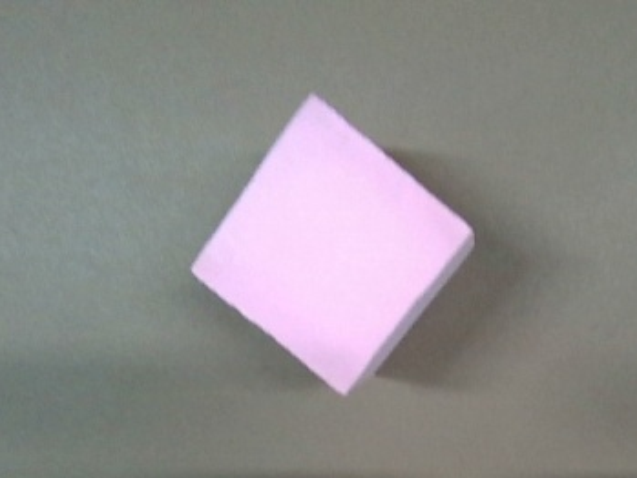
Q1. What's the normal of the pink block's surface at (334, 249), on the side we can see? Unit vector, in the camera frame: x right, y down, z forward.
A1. [-0.23, -0.09, -0.97]

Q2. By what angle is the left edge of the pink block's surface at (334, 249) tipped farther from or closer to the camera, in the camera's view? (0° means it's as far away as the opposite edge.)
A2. Farther from the camera by 12°

